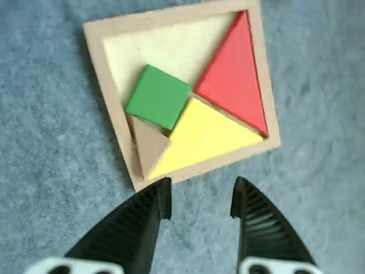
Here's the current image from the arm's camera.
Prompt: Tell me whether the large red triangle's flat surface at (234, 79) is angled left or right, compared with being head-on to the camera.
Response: Right

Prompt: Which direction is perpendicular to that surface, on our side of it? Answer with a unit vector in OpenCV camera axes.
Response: x=0.28, y=0.18, z=-0.94

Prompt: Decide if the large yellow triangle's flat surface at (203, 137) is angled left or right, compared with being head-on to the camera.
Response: Right

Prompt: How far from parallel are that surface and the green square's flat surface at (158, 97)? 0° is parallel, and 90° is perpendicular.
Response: 1°

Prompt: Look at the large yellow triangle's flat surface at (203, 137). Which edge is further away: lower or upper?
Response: Lower

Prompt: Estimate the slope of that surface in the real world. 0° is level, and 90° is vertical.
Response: 1°

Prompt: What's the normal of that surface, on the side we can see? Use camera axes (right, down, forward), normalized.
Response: x=0.25, y=0.20, z=-0.95

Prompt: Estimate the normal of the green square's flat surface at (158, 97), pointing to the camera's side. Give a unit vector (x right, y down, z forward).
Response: x=0.25, y=0.19, z=-0.95

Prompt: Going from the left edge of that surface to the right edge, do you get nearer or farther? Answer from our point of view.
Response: Farther

